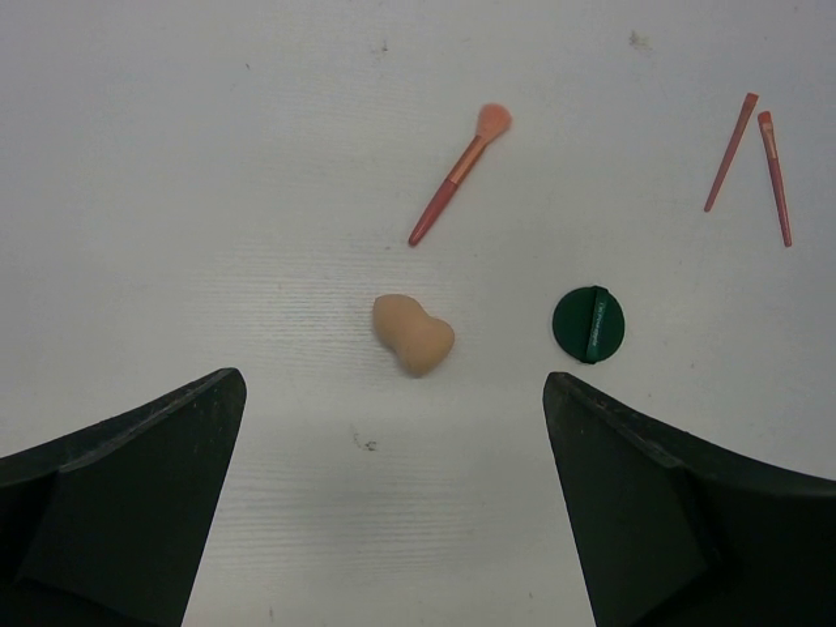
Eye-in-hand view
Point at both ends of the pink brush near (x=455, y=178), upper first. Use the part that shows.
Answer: (x=503, y=107) and (x=410, y=244)
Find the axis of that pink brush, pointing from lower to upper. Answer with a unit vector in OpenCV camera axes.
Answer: [0.54, -0.83, 0.15]
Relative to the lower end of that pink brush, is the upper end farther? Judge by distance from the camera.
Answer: yes
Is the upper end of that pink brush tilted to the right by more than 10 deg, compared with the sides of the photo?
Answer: yes
